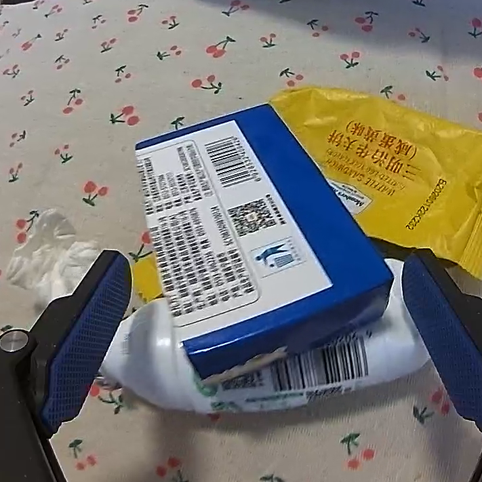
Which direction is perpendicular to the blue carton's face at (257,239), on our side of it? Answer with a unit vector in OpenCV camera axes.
(-0.10, -0.60, -0.80)
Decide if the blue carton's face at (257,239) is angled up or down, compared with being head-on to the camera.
Up
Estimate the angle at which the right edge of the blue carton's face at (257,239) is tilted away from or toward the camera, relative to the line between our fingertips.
Toward by 3 deg
